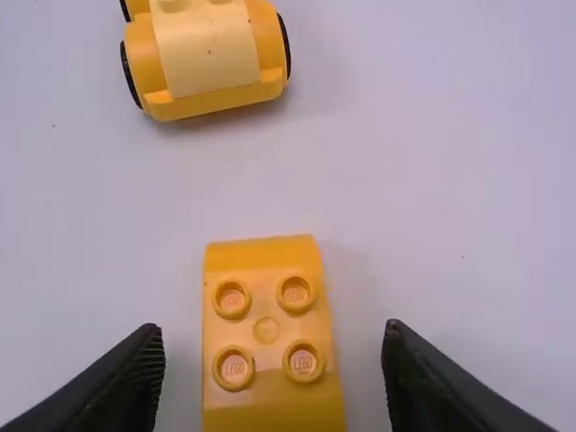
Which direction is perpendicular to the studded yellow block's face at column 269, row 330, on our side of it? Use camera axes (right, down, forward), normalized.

[0.00, -0.43, -0.90]

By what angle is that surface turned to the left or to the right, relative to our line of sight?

3° left

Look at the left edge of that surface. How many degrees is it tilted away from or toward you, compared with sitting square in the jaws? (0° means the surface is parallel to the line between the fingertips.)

2° away

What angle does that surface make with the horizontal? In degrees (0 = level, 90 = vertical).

2°

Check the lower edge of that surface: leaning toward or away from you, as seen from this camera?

toward

